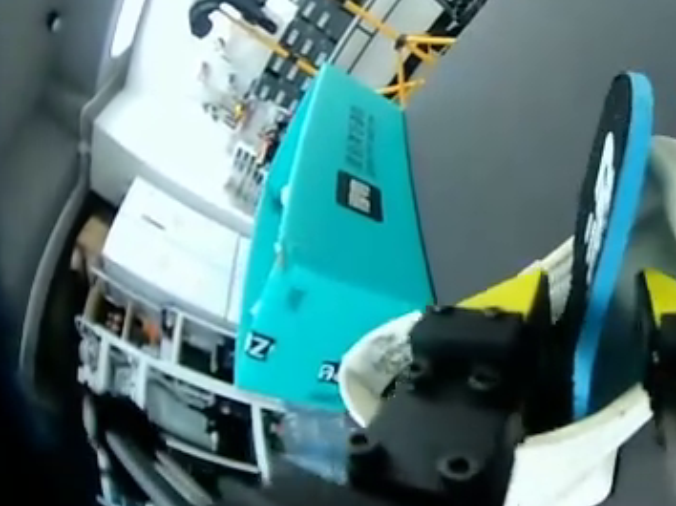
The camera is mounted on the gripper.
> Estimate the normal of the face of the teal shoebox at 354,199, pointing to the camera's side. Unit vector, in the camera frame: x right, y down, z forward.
(0.40, -0.60, -0.69)
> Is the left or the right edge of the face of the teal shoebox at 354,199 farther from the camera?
The right edge.
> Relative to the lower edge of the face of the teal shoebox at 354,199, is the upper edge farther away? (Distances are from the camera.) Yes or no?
Yes.
